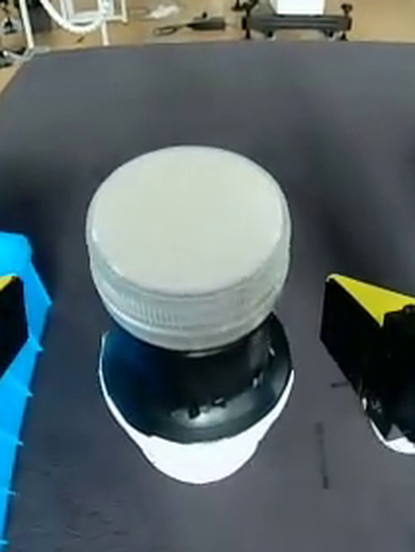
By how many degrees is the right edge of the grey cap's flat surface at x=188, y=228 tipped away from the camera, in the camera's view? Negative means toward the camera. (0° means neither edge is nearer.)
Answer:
-4
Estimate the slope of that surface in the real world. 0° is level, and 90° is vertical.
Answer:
7°.
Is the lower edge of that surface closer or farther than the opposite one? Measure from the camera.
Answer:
Closer.
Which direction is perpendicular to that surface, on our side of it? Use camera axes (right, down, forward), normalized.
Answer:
x=-0.03, y=-0.46, z=-0.89
